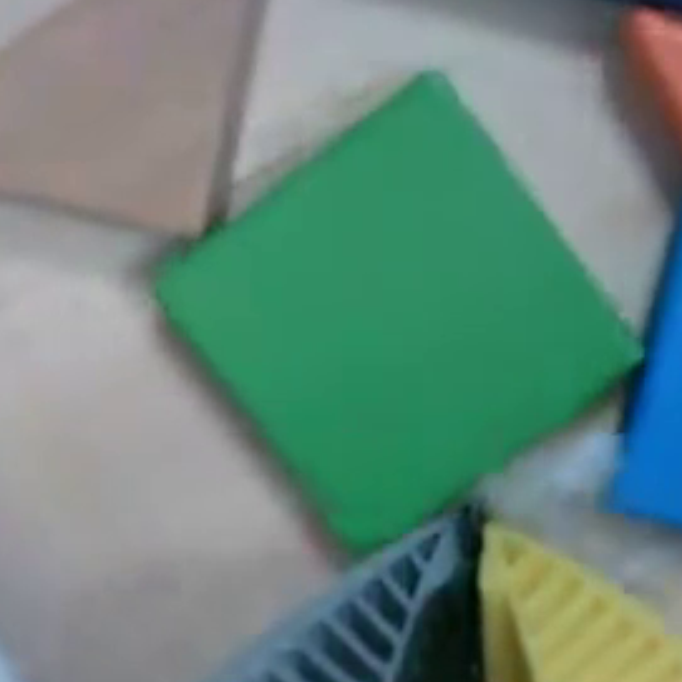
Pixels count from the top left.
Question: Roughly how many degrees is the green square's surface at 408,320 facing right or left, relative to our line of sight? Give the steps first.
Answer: Normal (right, down, forward): (-0.18, 0.10, -0.98)
Result: 7 deg left

